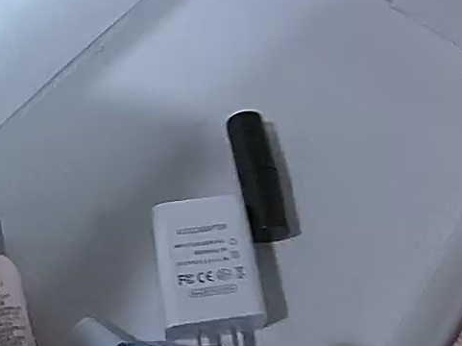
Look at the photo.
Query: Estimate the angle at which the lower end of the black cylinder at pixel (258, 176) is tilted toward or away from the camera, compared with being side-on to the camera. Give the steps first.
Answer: Ends: lower (273, 242); upper (241, 111)
Axis, upper to lower (right, down, forward): x=0.20, y=0.87, z=-0.44
Result: toward by 26°
